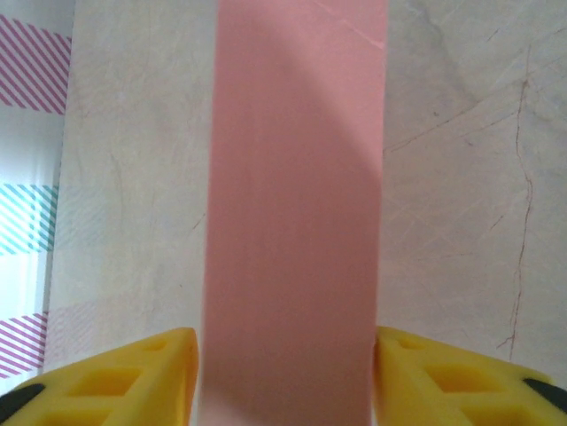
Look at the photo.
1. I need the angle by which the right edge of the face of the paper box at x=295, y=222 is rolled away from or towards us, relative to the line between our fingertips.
Towards by 3 deg.
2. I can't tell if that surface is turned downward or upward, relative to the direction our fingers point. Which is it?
Up.
